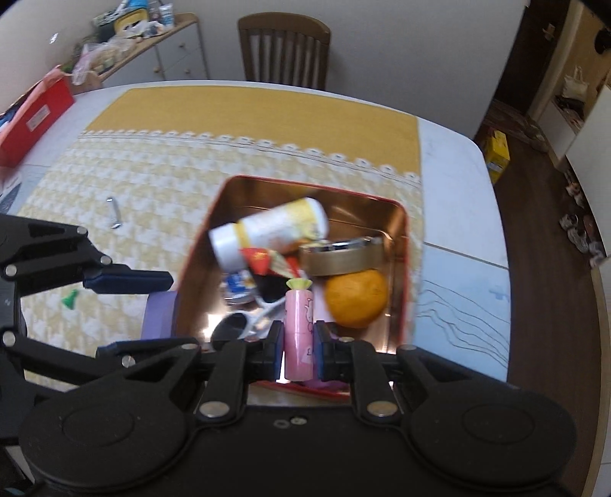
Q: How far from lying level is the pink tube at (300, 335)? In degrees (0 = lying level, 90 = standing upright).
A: 4°
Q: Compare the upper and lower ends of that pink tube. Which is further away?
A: The upper end
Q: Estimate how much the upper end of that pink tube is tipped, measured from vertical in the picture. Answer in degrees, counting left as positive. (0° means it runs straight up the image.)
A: 0
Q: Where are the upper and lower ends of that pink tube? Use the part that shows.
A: (299, 289) and (300, 380)
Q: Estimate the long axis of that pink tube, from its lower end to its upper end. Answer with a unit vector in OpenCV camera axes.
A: (-0.02, -0.83, 0.56)
